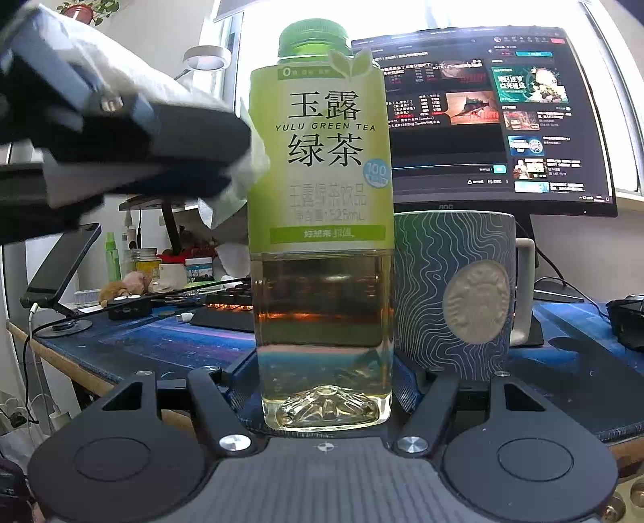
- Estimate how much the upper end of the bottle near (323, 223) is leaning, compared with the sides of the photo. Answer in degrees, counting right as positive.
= -1
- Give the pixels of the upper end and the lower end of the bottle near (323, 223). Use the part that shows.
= (321, 18) and (326, 431)
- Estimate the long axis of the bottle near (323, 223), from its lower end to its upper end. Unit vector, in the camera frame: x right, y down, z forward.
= x=-0.01, y=-1.00, z=0.03
